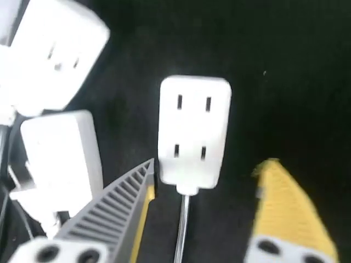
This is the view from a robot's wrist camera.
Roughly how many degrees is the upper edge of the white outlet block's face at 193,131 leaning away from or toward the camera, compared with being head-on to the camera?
Toward the camera by 11 degrees.
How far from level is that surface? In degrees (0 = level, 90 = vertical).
2 degrees.
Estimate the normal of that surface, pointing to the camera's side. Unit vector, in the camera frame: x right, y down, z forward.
(-0.15, 0.19, -0.97)
